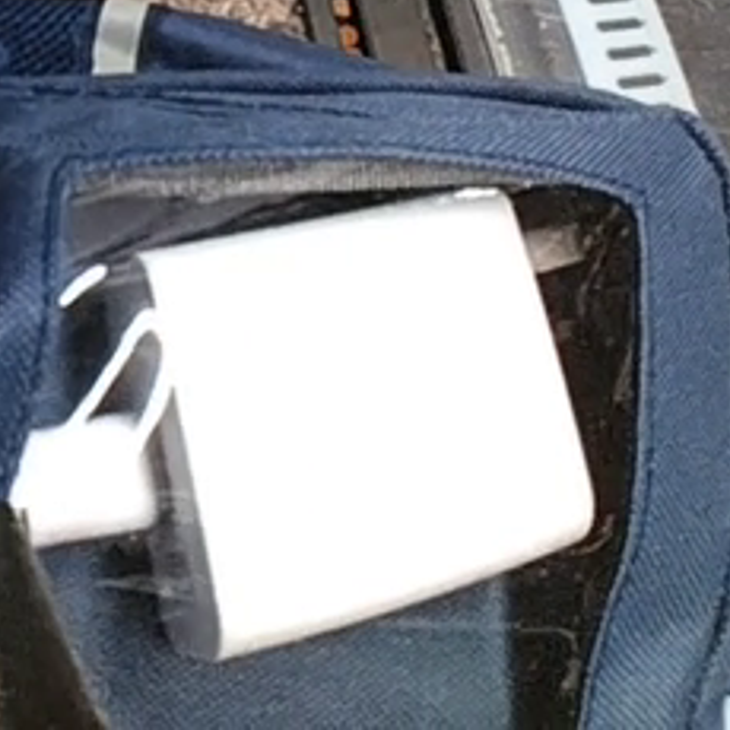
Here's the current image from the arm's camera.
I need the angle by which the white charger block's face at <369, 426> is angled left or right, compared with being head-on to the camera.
Right by 22 degrees
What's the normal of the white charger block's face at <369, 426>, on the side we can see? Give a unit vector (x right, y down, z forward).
(0.36, -0.16, -0.92)
